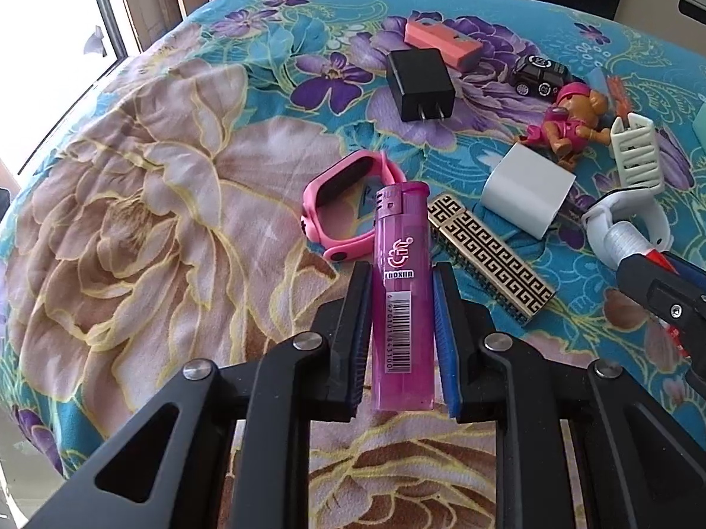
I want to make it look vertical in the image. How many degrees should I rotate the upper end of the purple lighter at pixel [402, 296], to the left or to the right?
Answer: turn it right by 2 deg
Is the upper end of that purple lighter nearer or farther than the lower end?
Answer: farther
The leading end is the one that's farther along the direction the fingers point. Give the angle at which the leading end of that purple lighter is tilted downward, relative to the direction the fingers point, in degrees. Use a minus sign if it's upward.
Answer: -42
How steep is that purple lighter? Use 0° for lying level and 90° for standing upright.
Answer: 7 deg
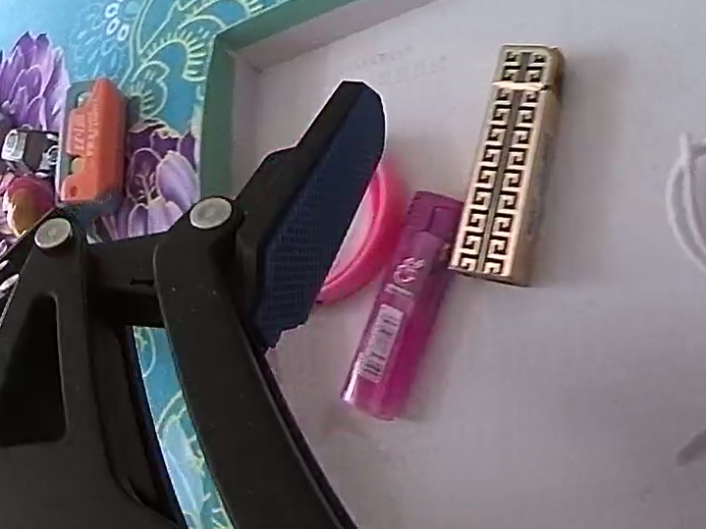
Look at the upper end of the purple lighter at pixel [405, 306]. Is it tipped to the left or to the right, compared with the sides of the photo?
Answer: right
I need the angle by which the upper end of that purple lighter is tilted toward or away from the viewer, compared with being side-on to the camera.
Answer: toward by 4 deg
